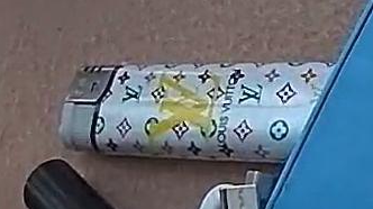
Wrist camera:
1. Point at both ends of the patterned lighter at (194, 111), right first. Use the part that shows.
(329, 114) and (59, 108)
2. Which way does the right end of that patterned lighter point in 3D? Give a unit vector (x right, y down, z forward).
[0.80, 0.02, -0.60]
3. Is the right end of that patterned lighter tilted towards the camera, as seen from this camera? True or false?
true
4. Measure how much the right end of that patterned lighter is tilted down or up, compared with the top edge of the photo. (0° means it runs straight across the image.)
down by 1 deg
